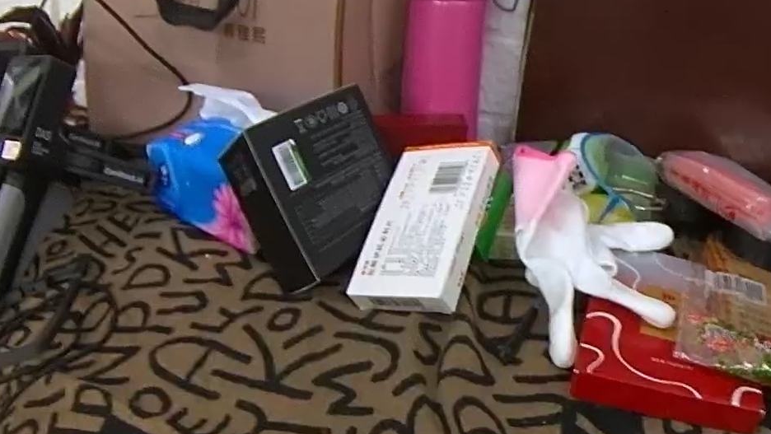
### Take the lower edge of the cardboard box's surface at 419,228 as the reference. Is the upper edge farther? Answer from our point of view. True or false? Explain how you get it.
Normal (right, down, forward): [-0.45, -0.59, -0.66]
Result: true

